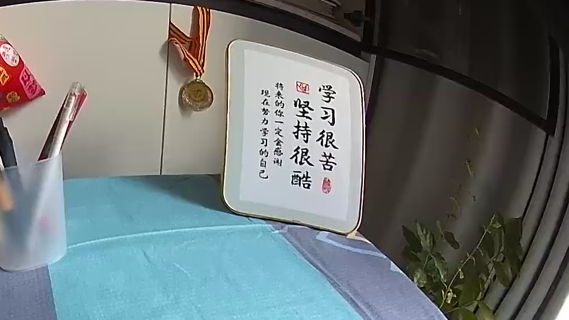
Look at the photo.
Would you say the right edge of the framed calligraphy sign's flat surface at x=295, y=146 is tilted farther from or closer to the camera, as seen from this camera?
farther from the camera
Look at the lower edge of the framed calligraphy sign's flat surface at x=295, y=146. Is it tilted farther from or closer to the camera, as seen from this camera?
closer to the camera
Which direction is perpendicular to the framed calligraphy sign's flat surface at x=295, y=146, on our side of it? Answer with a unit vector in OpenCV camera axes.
[0.36, -0.16, -0.92]
